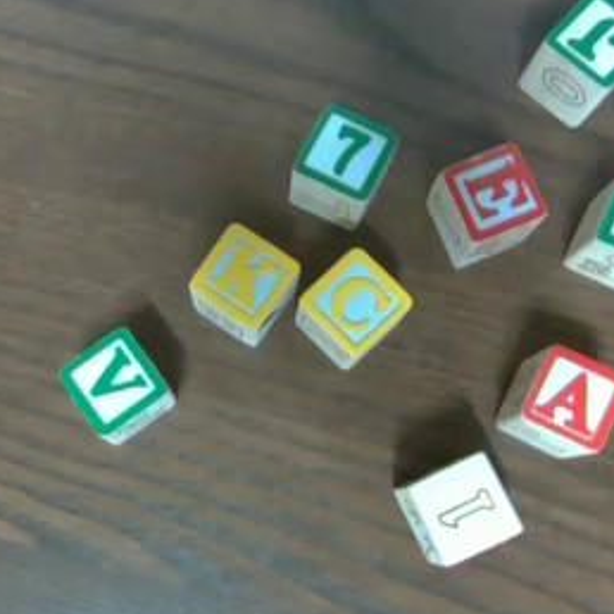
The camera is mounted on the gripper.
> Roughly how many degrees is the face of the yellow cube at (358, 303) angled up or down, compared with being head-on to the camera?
15 deg up
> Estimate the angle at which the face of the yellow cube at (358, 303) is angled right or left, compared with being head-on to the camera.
8 deg right
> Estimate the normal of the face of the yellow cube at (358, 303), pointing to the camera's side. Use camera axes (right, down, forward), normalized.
[0.07, -0.25, -0.97]
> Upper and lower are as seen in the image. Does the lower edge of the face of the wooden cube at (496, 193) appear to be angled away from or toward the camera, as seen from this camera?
toward
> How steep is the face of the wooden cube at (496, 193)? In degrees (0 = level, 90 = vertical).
0 deg
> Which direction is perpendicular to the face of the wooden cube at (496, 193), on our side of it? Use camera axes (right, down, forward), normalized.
[0.06, -0.26, -0.96]
